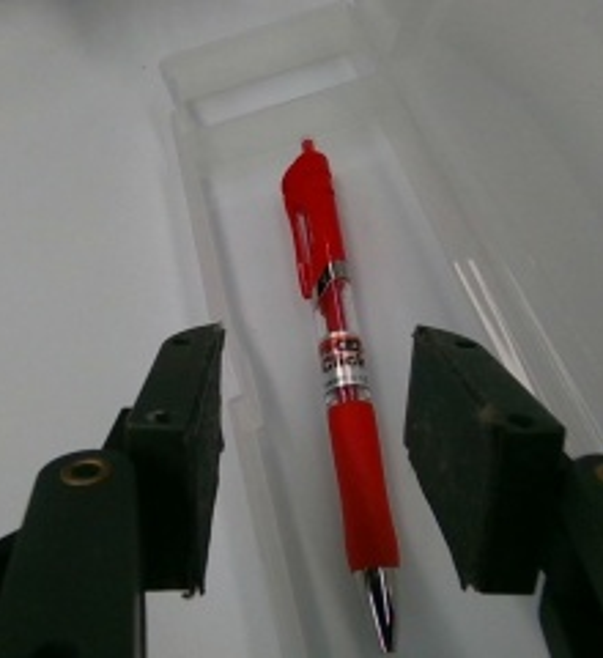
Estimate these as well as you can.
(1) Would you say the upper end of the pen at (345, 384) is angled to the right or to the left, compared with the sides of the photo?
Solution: to the left
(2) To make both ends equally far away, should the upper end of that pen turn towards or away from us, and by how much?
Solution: turn it 28° towards us
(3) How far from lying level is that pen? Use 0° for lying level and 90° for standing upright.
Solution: 0°
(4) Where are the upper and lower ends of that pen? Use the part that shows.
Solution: (300, 142) and (393, 650)
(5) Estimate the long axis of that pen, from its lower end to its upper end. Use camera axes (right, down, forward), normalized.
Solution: (-0.13, -0.86, 0.49)
